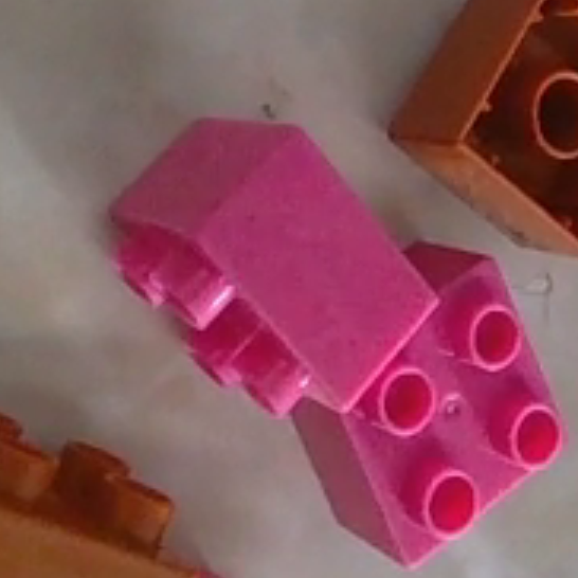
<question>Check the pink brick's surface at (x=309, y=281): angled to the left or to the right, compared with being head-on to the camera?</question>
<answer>Right</answer>
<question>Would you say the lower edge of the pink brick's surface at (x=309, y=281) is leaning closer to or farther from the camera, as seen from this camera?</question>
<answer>Farther</answer>
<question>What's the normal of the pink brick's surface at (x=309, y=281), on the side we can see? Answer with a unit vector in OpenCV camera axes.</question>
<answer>[0.40, 0.16, -0.90]</answer>
